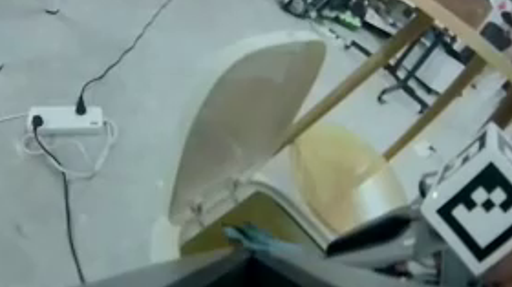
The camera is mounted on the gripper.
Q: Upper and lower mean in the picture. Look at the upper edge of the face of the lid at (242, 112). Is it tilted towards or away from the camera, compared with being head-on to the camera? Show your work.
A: Normal (right, down, forward): (0.67, 0.70, -0.26)
Result: Towards.
